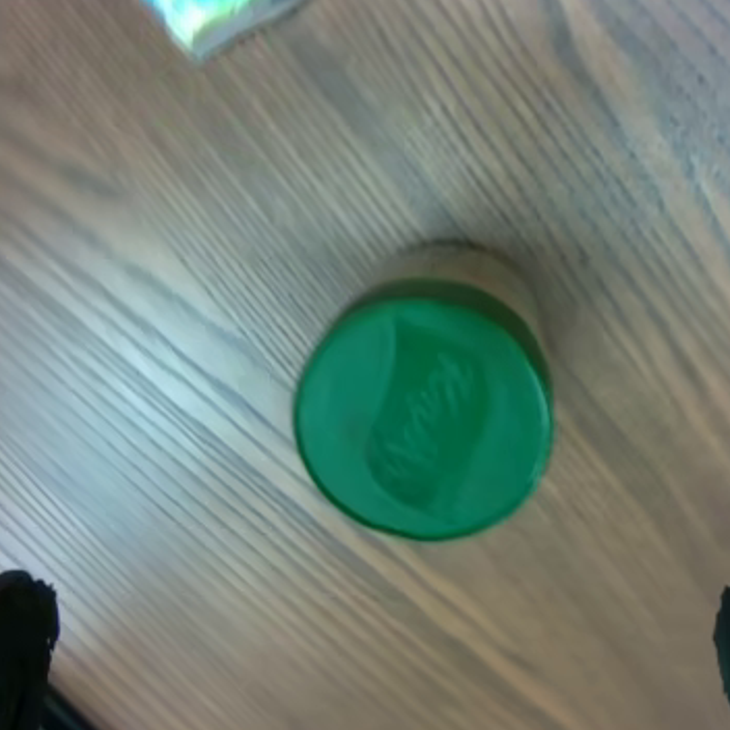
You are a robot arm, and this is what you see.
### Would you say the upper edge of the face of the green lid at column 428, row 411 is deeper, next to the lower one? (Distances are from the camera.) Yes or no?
no

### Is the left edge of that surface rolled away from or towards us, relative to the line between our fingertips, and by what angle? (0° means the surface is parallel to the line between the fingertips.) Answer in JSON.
{"direction": "away", "degrees": 8}

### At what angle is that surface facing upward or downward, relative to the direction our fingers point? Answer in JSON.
{"direction": "up", "degrees": 8}

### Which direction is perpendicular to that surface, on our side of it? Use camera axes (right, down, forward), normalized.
(-0.19, 0.29, -0.94)

